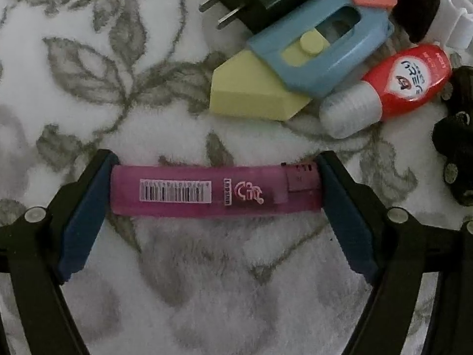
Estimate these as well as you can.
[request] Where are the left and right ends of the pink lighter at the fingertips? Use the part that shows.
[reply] (x=110, y=188) and (x=321, y=187)
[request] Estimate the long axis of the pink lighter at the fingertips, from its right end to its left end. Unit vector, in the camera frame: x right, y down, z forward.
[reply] x=-1.00, y=0.02, z=-0.07
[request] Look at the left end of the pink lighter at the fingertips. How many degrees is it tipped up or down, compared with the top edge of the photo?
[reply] 0 degrees
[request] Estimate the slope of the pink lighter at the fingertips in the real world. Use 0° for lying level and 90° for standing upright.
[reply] 0 degrees
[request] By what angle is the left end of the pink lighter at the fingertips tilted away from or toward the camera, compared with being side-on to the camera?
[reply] 0 degrees
